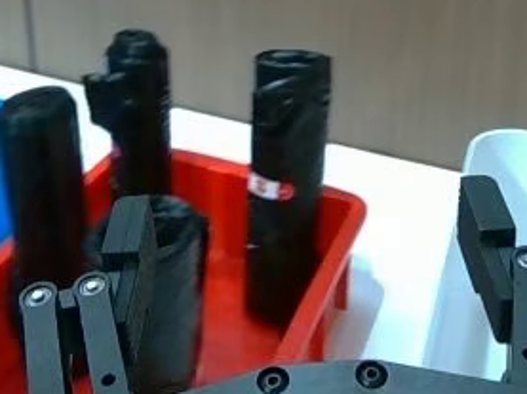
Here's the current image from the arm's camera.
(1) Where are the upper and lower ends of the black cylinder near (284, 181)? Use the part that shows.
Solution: (294, 50) and (273, 323)
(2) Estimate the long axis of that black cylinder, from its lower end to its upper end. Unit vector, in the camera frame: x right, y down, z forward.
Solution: x=0.06, y=-0.88, z=-0.47
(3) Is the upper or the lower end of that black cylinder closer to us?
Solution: The upper end
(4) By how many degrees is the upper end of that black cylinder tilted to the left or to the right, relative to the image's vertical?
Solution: 4° to the right
